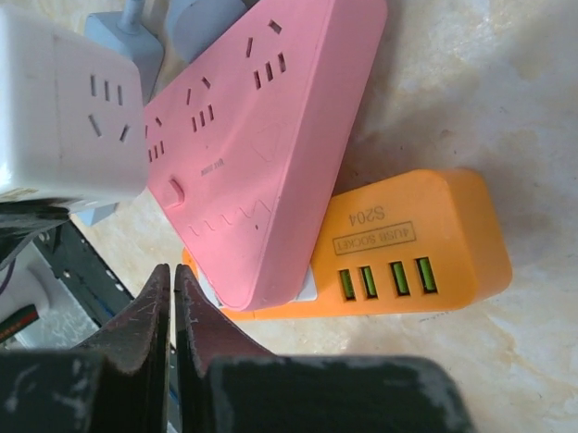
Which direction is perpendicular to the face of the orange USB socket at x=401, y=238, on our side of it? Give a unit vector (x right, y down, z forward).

(-0.63, 0.10, -0.77)

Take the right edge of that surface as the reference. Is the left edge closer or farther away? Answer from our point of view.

farther away

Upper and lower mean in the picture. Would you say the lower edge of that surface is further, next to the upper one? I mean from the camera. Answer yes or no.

yes

